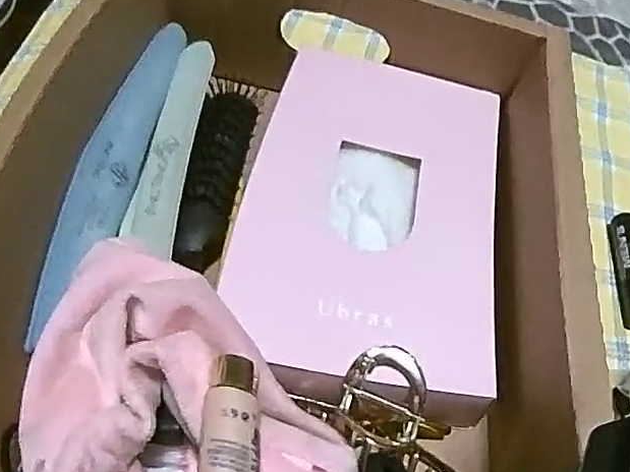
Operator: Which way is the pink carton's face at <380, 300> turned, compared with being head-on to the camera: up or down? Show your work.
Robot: Normal (right, down, forward): (0.06, -0.58, -0.81)
Result: up
